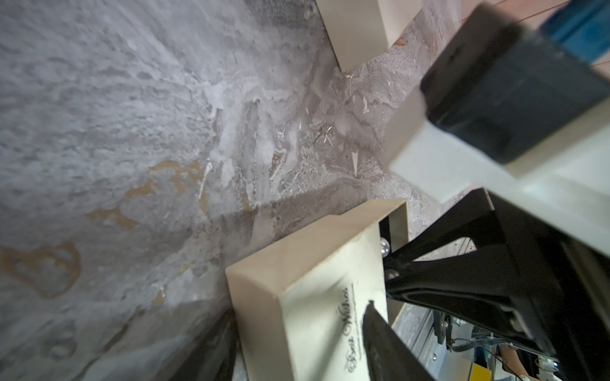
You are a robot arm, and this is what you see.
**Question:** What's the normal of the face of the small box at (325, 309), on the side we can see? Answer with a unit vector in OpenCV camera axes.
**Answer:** (0.72, -0.05, -0.69)

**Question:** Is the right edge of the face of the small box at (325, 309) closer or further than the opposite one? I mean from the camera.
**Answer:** further

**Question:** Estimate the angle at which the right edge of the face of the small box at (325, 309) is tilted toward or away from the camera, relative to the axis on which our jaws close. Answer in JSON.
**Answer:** {"direction": "away", "degrees": 45}

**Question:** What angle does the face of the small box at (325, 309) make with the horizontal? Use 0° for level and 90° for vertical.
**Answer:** 2 degrees

